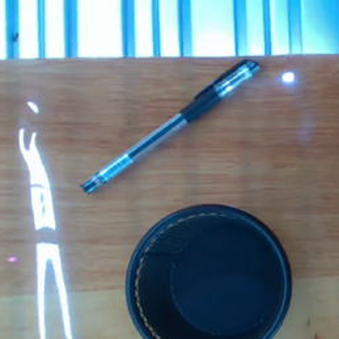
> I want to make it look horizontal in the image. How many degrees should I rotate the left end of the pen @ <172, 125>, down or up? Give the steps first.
Ends: left <85, 191>; right <256, 61>
Result: Turn it up by 37 degrees.
